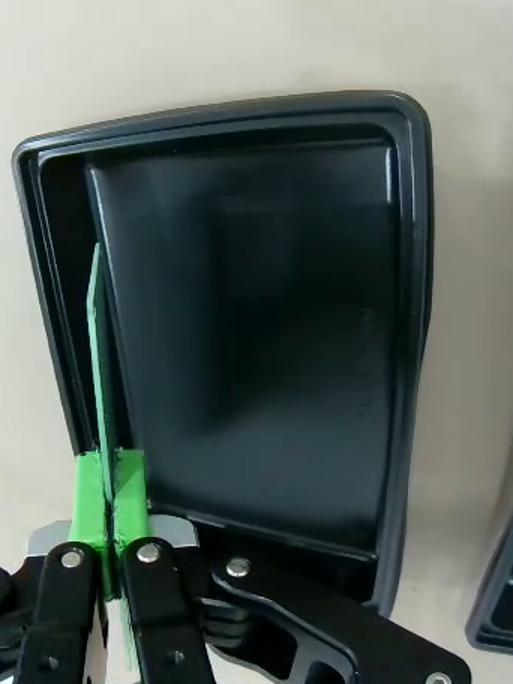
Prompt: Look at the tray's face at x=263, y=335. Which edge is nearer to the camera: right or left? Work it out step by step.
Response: Normal (right, down, forward): x=-0.36, y=0.37, z=-0.86
Result: right

